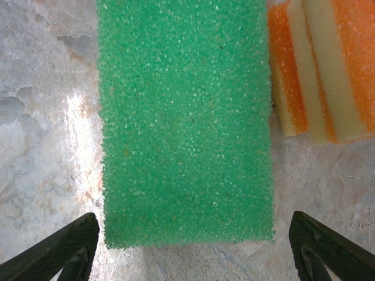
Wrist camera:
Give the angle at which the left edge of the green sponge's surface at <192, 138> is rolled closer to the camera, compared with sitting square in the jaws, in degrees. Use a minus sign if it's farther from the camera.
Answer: 7
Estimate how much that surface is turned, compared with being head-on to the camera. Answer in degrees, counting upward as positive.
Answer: 2
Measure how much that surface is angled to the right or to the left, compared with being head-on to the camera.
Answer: 7° right
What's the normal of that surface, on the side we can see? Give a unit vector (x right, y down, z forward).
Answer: [0.09, -0.03, -1.00]
